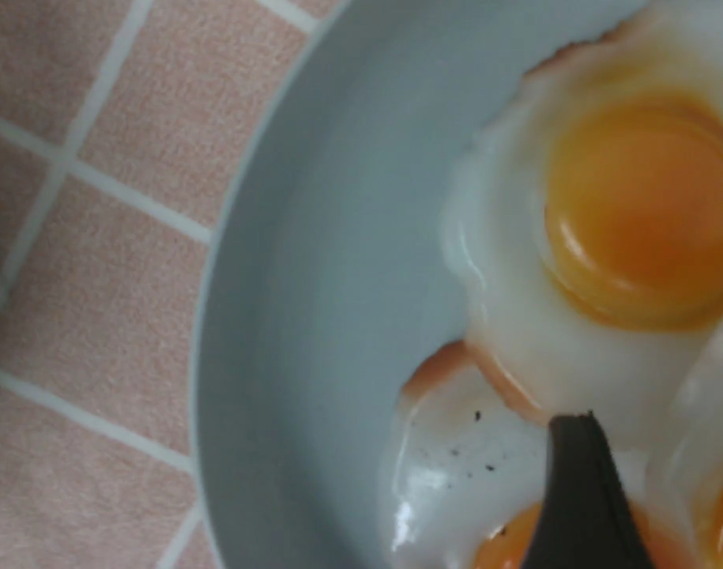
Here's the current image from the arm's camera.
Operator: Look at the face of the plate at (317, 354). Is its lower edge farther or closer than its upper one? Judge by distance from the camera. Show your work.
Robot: Normal (right, down, forward): (0.19, 0.22, -0.96)
Result: Farther
